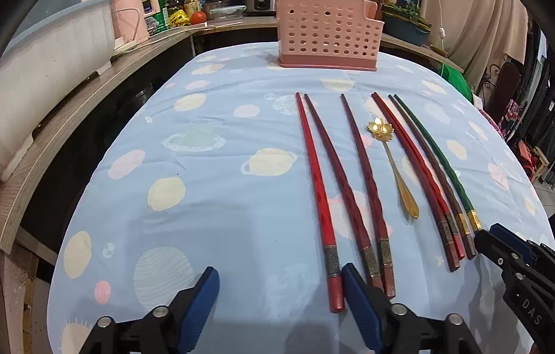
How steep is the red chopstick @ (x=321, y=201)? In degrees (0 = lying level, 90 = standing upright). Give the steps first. Ends: upper (x=297, y=92); lower (x=338, y=312)
Axis, lower to upper (right, down, forward): x=-0.04, y=-0.75, z=0.66
Up: x=-0.03, y=-0.66, z=-0.75
Result: 0 degrees
